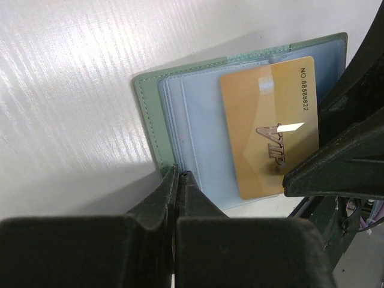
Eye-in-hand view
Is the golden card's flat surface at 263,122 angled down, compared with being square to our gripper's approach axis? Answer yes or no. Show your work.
Normal (right, down, forward): x=-0.17, y=0.31, z=-0.94
Fingers: x=0.00, y=-0.76, z=0.65
Result: no
